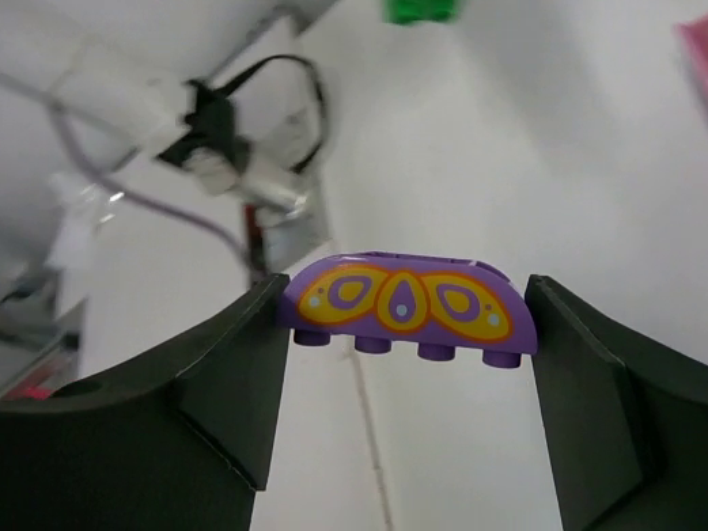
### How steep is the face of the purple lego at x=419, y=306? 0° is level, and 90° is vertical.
32°

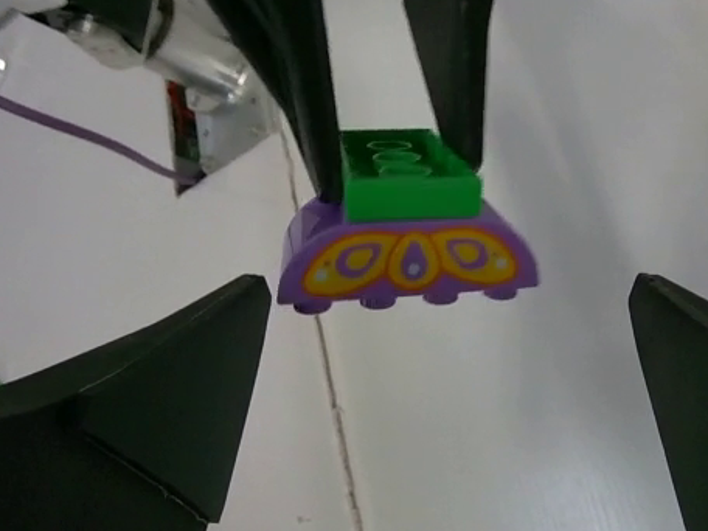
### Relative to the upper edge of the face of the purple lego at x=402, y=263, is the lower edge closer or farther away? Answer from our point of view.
farther away

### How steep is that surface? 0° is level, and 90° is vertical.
53°

